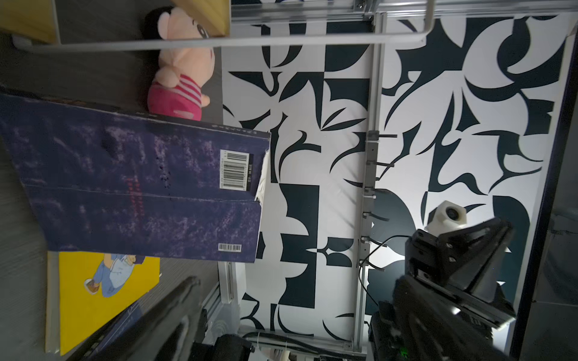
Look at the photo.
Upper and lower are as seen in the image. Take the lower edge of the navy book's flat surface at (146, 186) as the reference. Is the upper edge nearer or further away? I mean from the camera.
Nearer.
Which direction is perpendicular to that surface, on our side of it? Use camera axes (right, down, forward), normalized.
(0.04, 0.42, -0.91)
